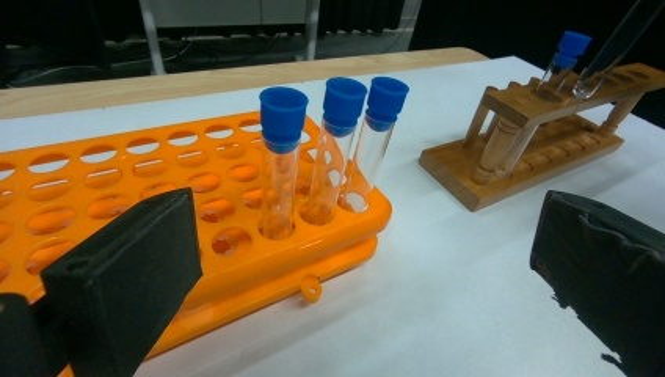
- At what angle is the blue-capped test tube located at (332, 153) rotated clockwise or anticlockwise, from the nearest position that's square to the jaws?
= 10 deg clockwise.
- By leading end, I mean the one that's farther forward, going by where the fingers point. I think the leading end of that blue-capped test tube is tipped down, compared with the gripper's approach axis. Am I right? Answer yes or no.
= Yes.
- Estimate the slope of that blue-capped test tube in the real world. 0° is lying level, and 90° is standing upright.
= 86 deg.
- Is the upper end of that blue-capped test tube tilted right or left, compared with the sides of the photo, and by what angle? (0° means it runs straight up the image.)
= 12 deg right.
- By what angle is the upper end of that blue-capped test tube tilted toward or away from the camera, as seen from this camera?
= 42 deg toward.
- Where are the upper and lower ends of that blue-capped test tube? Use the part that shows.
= (348, 78) and (317, 224)
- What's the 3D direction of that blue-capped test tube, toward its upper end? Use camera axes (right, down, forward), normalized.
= [0.16, -0.69, -0.71]
